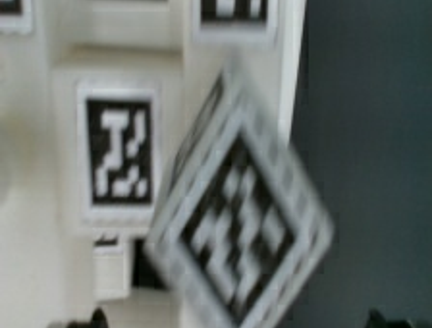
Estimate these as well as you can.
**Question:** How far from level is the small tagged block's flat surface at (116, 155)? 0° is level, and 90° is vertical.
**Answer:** 4°

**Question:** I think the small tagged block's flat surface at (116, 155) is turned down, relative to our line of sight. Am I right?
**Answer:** yes

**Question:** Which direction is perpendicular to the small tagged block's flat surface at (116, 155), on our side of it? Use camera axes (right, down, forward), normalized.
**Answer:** (0.05, 0.28, -0.96)

